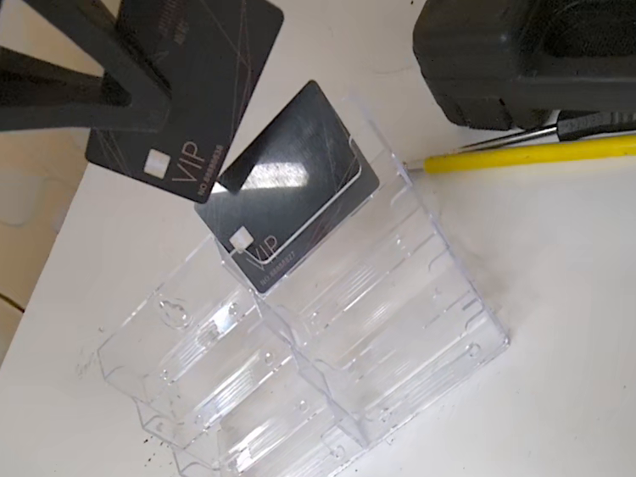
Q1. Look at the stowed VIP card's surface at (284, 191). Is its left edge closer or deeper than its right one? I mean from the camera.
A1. Deeper.

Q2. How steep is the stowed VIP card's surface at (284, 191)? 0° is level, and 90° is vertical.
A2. 41°.

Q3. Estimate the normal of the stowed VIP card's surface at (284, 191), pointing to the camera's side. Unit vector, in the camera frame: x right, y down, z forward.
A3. (-0.20, -0.04, -0.98)

